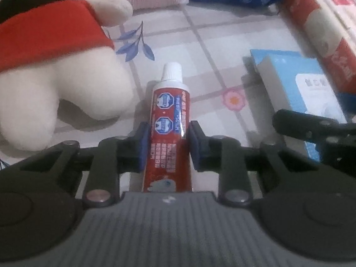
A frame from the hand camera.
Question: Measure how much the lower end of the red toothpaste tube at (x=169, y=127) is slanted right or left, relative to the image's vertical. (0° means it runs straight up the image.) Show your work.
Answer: Ends: lower (x=167, y=192); upper (x=171, y=62)
Result: left by 2 deg

